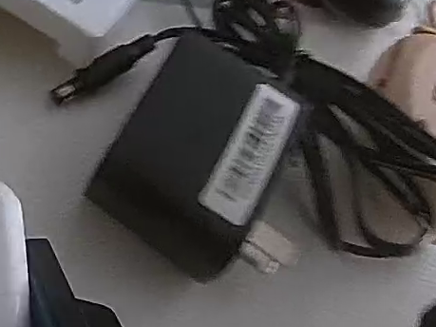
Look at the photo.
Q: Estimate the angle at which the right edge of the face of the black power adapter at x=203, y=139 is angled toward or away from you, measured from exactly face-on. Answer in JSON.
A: {"direction": "away", "degrees": 17}
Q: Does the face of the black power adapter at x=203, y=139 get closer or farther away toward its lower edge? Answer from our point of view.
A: Closer
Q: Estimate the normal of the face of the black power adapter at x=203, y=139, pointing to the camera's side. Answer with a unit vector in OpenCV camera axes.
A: (0.30, -0.32, -0.90)
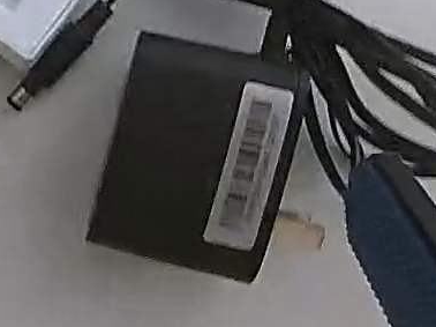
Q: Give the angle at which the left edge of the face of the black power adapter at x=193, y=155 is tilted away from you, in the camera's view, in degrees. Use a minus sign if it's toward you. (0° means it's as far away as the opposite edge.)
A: -3
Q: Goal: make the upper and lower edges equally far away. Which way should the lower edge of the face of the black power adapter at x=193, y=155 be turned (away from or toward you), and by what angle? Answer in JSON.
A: {"turn": "toward", "degrees": 6}
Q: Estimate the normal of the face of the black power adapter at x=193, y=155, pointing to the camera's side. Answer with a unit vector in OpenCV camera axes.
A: (0.09, 0.12, -0.99)
